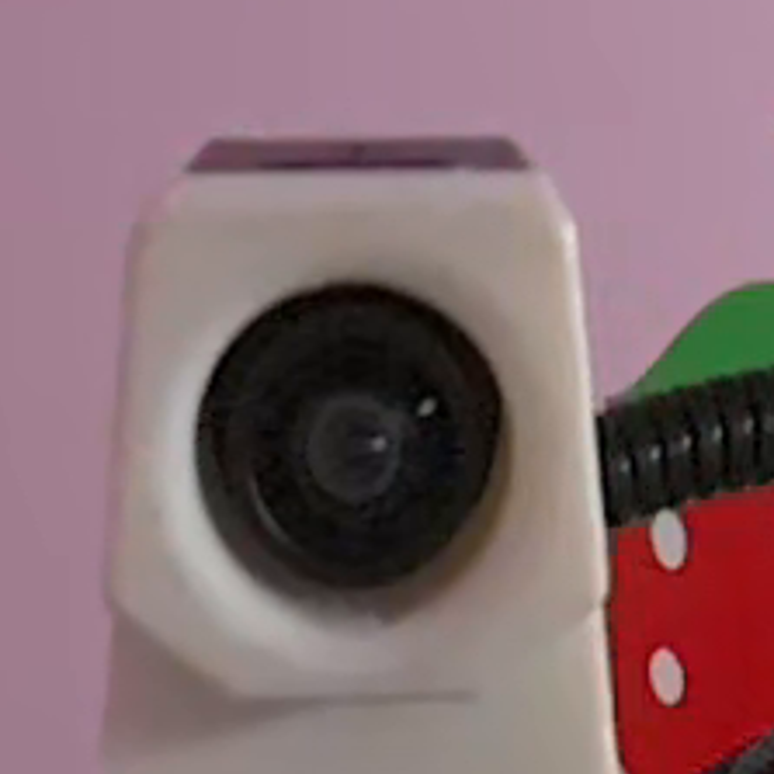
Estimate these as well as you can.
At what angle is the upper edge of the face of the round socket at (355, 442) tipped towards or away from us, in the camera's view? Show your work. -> Normal (right, down, forward): x=0.05, y=0.14, z=-0.99
Result: 9 degrees towards.
